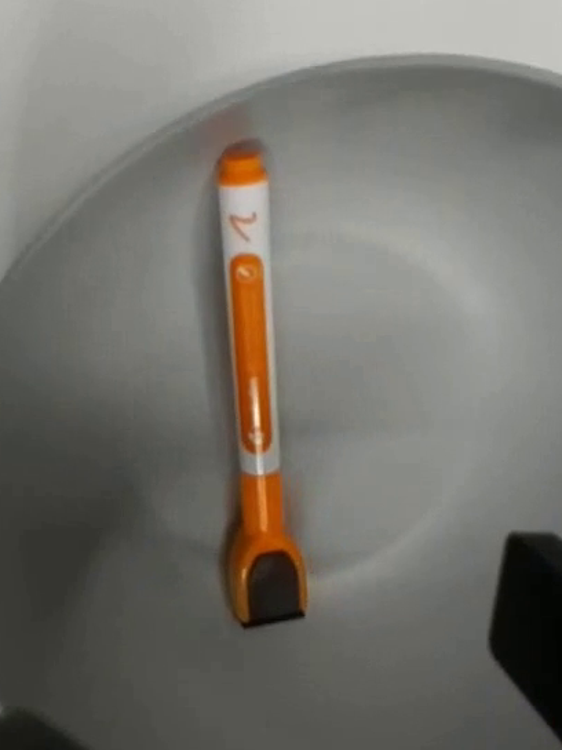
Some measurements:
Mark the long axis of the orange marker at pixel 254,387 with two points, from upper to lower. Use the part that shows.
240,142 and 267,626
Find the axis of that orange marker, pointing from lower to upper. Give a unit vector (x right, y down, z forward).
[-0.05, -0.92, -0.40]
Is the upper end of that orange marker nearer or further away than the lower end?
nearer
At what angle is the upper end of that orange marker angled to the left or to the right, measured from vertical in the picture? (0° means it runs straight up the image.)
3 degrees to the left
